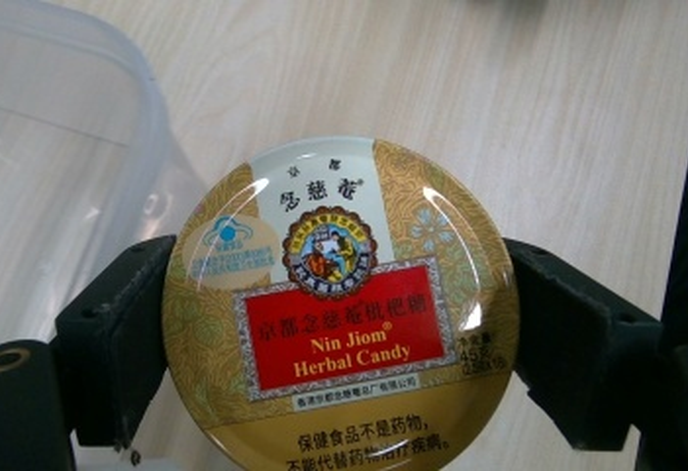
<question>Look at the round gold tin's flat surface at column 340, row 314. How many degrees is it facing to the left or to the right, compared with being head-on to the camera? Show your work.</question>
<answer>Normal (right, down, forward): x=0.12, y=-0.08, z=-0.99
Result: 6 degrees right</answer>
